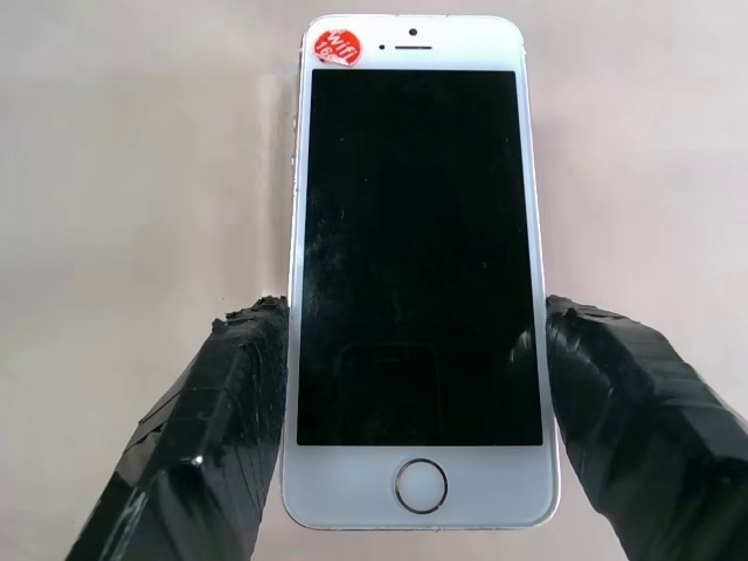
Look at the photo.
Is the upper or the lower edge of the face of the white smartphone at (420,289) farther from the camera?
The upper edge

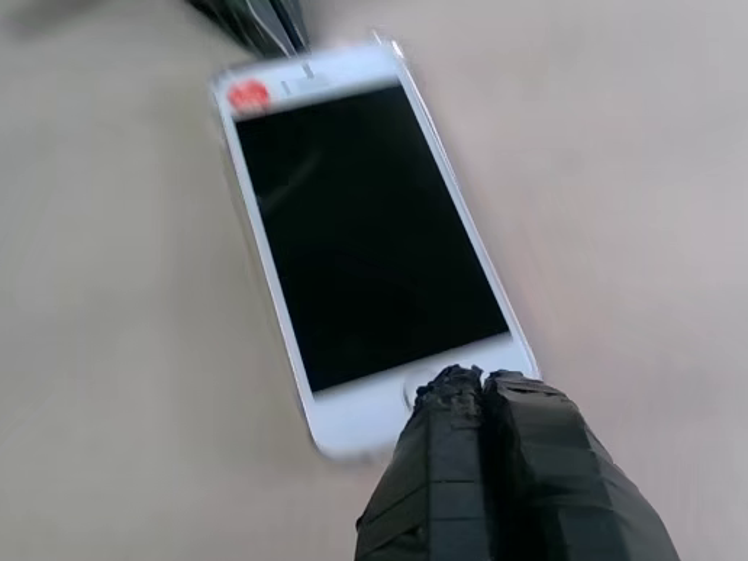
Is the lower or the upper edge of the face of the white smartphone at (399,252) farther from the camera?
The upper edge

